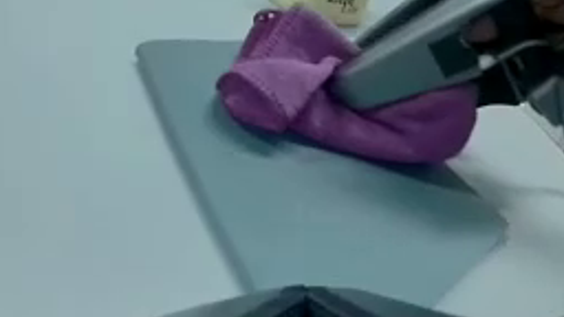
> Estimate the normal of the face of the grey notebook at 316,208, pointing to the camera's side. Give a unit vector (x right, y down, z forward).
[0.26, -0.69, -0.67]
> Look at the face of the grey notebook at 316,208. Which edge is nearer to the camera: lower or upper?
The lower edge.
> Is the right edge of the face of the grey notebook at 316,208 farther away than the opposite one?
Yes.
